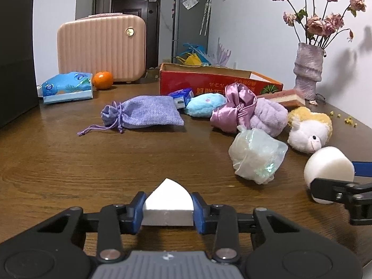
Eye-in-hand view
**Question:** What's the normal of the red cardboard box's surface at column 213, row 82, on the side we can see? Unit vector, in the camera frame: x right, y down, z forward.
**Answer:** x=0.08, y=0.48, z=-0.87

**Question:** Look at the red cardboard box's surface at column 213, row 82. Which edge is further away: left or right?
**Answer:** The right edge.

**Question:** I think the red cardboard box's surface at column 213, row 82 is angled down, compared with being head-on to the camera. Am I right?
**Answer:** Yes.

